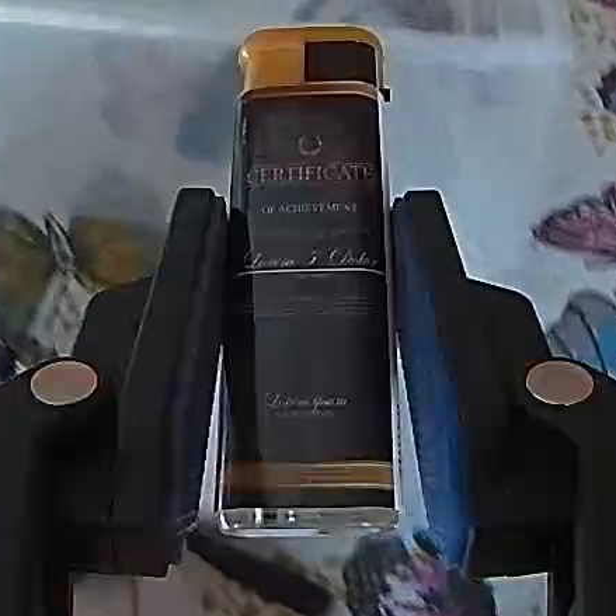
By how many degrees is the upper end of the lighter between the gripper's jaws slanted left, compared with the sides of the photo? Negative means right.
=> 0
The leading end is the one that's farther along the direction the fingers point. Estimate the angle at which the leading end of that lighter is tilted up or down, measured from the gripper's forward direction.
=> up by 37 degrees
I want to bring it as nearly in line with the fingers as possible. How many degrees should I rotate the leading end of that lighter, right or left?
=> 0 degrees
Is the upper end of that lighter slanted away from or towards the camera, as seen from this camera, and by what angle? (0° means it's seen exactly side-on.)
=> away by 22 degrees
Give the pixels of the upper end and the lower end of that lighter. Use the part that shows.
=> (308, 25) and (312, 536)
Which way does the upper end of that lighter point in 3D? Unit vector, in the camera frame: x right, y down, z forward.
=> x=0.00, y=-0.95, z=0.32
